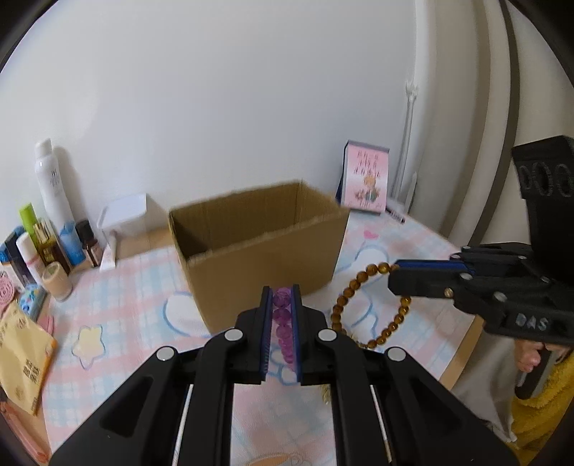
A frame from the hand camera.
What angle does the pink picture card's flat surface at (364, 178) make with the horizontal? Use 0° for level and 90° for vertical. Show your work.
Normal (right, down, forward): x=-0.05, y=0.08, z=-1.00
Up: x=0.07, y=-0.84, z=-0.54
Result: 62 deg
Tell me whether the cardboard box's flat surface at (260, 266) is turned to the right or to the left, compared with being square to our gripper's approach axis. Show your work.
Normal (right, down, forward): x=0.54, y=0.51, z=-0.66
Fingers: x=-0.03, y=-0.23, z=0.97
Result: right
